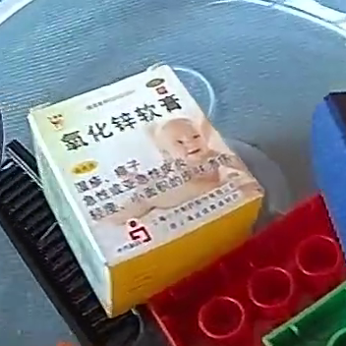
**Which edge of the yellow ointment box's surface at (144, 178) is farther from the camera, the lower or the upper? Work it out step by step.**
Normal (right, down, forward): x=0.07, y=-0.51, z=-0.86
Result: upper

